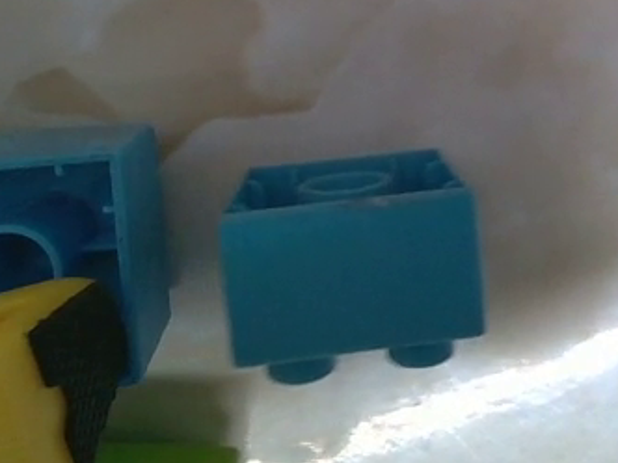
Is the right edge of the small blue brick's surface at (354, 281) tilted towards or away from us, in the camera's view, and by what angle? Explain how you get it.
Normal (right, down, forward): (0.00, 0.26, -0.97)
Result: away from us by 4°

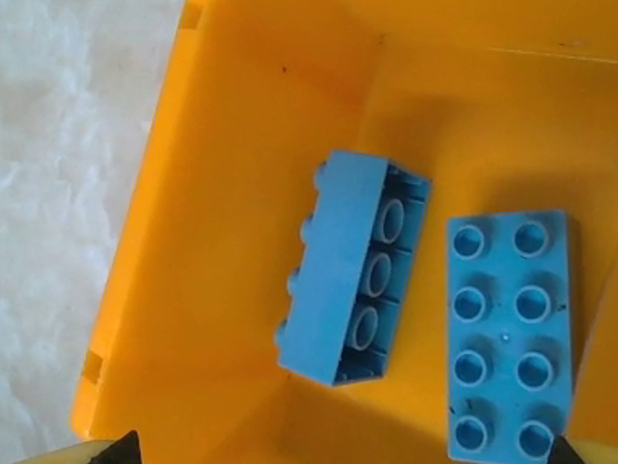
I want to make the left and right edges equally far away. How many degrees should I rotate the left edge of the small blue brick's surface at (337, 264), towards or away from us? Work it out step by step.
Normal (right, down, forward): (-0.54, -0.13, -0.83)
Result: turn it towards us by 30°

